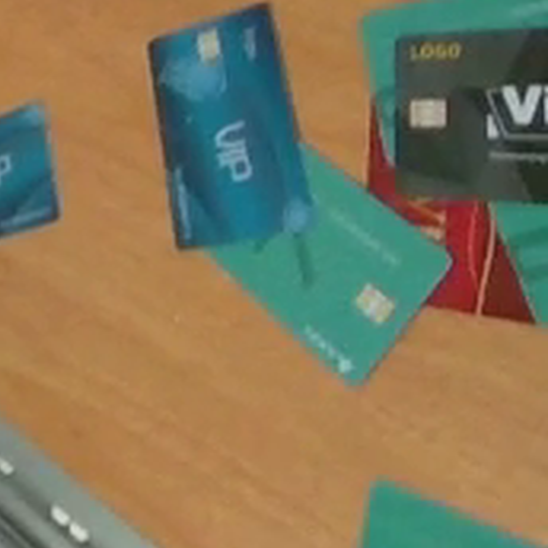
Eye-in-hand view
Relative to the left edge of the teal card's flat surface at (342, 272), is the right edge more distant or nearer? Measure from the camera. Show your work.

Normal (right, down, forward): [-0.55, -0.15, -0.82]
Result: nearer

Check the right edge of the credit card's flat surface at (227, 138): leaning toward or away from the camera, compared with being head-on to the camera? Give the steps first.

Normal (right, down, forward): [-0.55, -0.15, -0.82]
Result: toward

